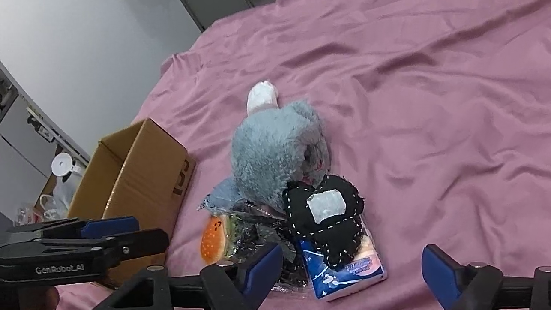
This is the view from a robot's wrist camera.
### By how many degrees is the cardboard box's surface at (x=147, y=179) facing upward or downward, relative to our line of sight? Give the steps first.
Normal (right, down, forward): (0.81, -0.15, -0.57)
Result: upward by 7 deg

